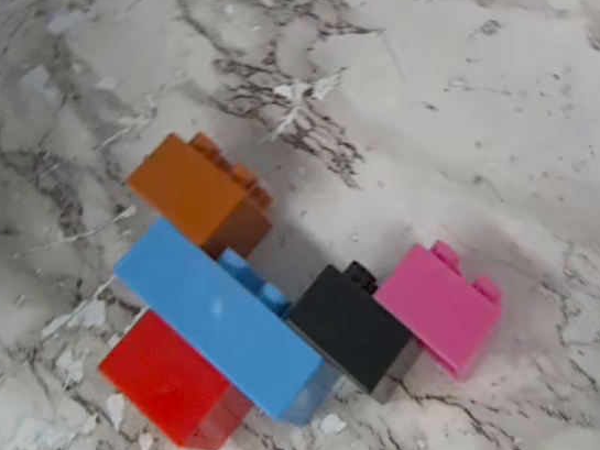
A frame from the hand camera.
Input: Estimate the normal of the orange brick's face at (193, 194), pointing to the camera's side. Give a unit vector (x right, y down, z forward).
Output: x=-0.19, y=-0.30, z=-0.94
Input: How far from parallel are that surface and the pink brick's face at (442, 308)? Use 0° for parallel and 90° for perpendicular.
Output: 1°
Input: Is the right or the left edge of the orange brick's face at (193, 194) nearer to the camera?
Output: right
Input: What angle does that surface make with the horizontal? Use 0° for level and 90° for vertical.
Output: 1°
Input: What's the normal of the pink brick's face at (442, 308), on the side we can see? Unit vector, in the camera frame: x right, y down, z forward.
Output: x=-0.20, y=-0.29, z=-0.94
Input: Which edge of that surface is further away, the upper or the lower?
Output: upper
